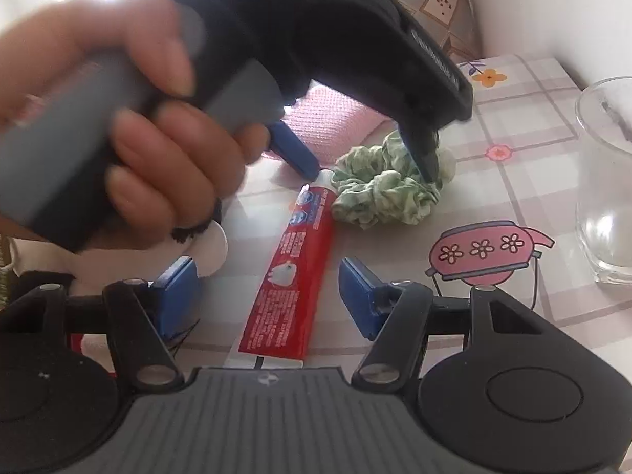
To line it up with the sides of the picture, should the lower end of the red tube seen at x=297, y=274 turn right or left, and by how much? Turn it 16 degrees right
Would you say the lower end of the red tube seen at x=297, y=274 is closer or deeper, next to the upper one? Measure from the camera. Closer
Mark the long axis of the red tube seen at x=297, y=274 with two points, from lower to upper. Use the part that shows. x=269, y=362 and x=322, y=184
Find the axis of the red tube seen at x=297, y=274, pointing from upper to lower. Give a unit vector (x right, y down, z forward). [-0.21, 0.80, -0.55]
